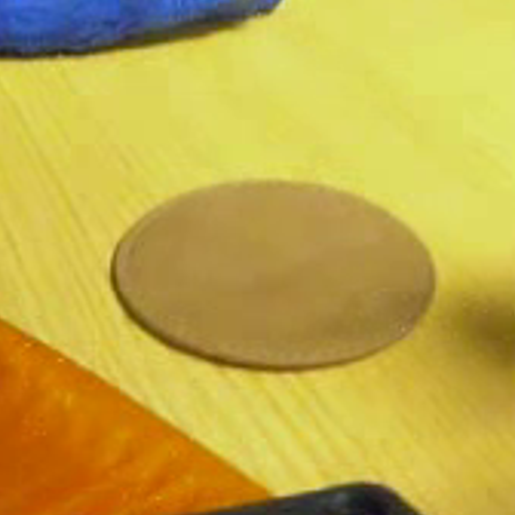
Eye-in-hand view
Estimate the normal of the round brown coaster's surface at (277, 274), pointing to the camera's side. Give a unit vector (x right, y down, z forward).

(0.16, -0.76, -0.63)

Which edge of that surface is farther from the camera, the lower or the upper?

upper

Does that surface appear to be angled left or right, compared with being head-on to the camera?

right

